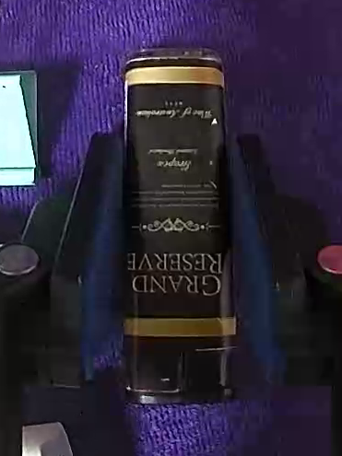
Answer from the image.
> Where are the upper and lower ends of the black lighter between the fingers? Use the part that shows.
(171,50) and (181,403)
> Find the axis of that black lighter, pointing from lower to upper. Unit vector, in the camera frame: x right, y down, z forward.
x=-0.03, y=-1.00, z=0.06
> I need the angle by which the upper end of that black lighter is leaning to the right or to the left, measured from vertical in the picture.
to the left by 2°
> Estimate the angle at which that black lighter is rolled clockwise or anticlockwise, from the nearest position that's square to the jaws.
anticlockwise by 2°
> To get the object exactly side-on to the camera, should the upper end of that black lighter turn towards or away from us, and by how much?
turn it towards us by 4°
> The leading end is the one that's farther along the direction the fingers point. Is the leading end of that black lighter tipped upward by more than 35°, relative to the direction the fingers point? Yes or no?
yes
